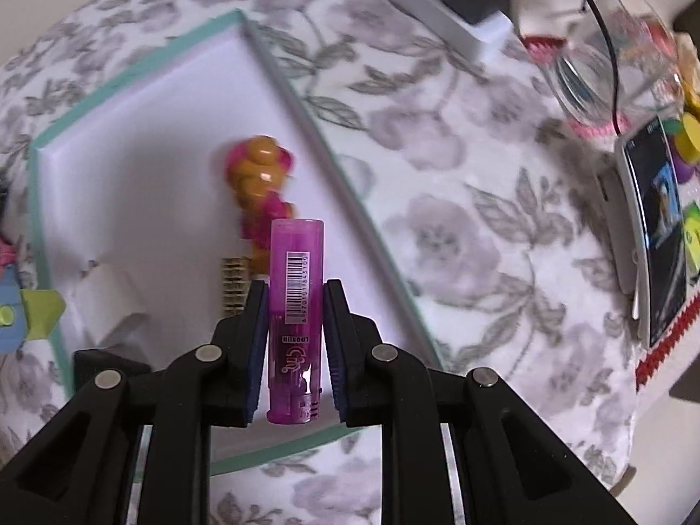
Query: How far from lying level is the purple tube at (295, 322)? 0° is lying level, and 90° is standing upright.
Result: 5°
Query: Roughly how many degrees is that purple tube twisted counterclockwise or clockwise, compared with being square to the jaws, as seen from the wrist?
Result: clockwise by 1°
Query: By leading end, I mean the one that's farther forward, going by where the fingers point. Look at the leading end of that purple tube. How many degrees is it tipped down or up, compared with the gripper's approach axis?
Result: up by 63°
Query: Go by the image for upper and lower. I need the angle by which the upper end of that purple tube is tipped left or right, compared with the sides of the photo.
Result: right by 2°
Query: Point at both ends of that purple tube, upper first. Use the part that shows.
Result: (298, 219) and (292, 424)
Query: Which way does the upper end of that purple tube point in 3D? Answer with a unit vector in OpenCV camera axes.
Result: (0.00, -1.00, 0.03)
